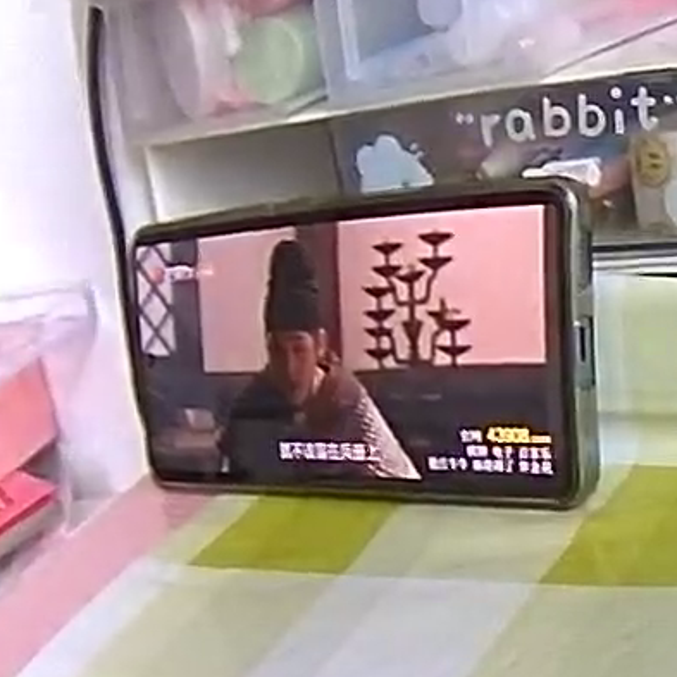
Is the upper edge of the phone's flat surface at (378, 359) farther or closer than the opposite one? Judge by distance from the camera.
closer

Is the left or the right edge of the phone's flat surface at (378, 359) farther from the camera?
the left edge

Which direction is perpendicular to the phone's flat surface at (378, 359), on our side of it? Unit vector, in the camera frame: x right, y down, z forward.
x=-0.66, y=0.13, z=-0.74

